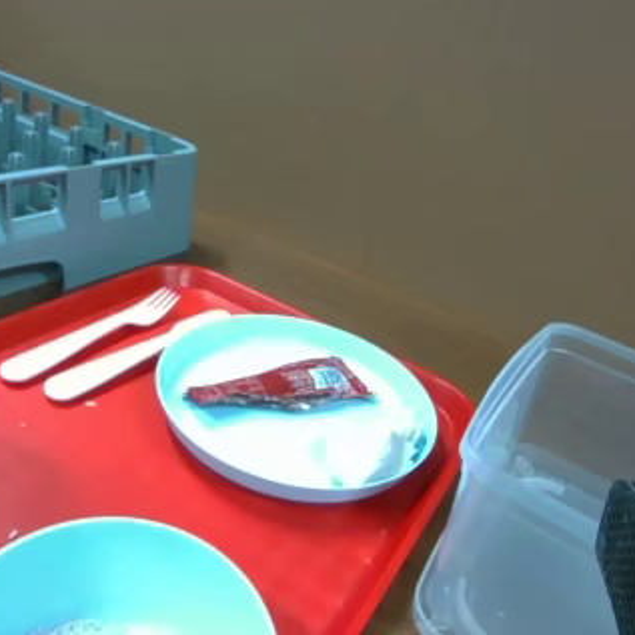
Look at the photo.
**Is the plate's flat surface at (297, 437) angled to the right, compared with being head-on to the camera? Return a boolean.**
true

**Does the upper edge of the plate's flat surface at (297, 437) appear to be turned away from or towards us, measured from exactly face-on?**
away

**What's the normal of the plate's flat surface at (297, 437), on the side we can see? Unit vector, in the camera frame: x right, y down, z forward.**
[0.20, -0.85, -0.49]

